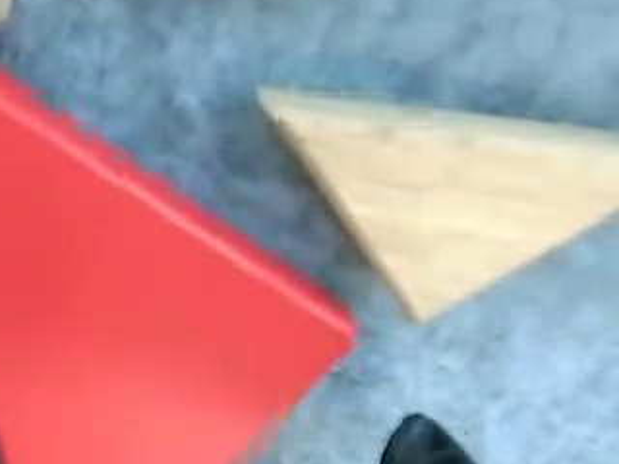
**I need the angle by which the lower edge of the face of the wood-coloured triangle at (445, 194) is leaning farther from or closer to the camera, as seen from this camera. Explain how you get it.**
Normal (right, down, forward): (0.23, 0.48, -0.85)
Result: 28° farther

